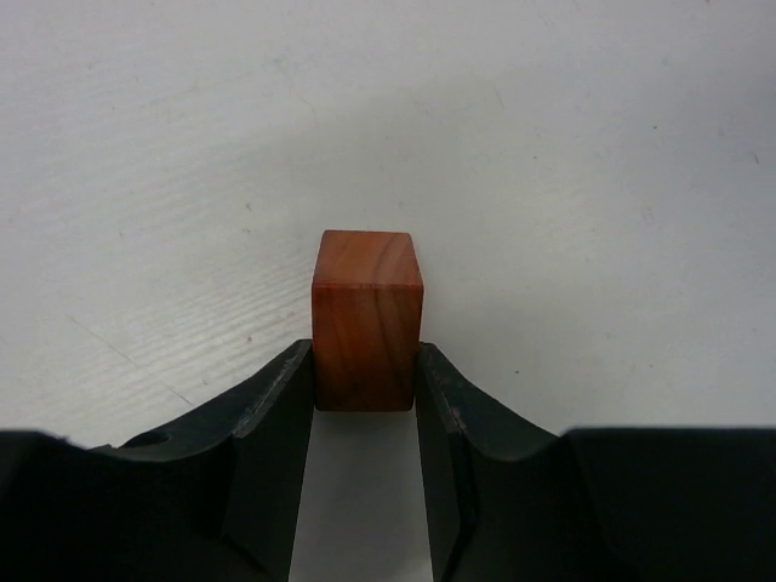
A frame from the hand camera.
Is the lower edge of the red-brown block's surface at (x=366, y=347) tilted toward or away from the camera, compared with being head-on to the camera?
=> away
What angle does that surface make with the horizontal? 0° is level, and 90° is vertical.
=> 31°
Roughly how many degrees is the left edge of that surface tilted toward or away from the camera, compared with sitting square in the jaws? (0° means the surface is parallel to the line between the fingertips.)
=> toward by 3°
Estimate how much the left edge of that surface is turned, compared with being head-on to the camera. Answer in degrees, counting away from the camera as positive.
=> -1
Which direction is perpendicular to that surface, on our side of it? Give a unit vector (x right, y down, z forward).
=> [0.05, 0.37, -0.93]
